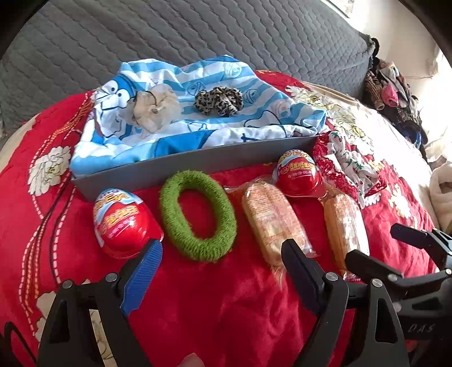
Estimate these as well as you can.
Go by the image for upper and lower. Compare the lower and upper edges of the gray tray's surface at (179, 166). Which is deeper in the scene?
The lower edge.

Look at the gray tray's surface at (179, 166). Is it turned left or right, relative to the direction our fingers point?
Right.

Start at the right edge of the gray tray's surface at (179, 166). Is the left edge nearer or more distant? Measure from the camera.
Nearer.

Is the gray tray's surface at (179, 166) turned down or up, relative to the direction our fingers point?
Down.

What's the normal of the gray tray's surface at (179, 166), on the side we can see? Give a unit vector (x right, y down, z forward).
[0.34, 0.76, -0.56]

